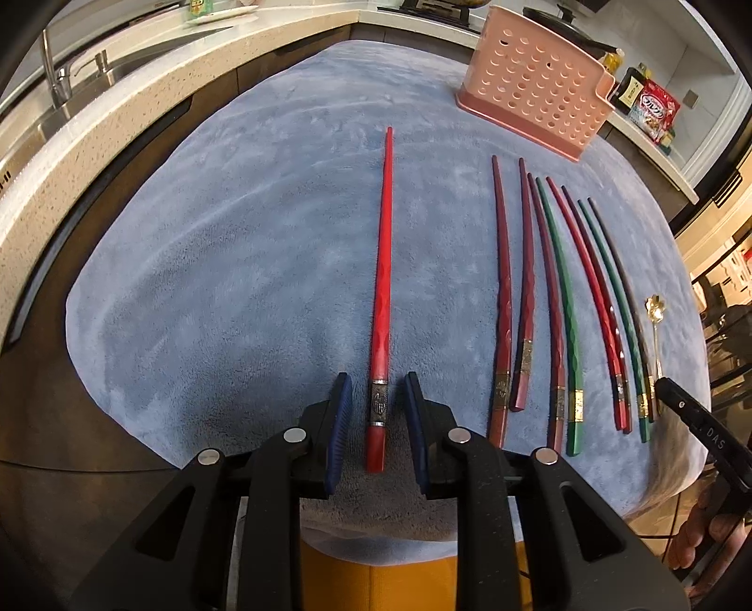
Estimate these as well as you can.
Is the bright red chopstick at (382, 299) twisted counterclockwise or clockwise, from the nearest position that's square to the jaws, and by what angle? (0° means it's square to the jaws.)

clockwise by 3 deg

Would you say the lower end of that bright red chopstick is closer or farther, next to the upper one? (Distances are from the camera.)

closer

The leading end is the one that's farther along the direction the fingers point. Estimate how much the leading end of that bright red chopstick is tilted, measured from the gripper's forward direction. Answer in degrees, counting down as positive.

-48

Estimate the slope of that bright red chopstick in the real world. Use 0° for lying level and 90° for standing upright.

0 deg

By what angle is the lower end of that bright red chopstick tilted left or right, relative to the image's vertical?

left by 2 deg

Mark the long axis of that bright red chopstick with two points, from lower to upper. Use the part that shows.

(375, 472) and (389, 126)

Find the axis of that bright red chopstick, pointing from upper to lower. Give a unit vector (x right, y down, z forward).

x=-0.05, y=0.90, z=-0.44

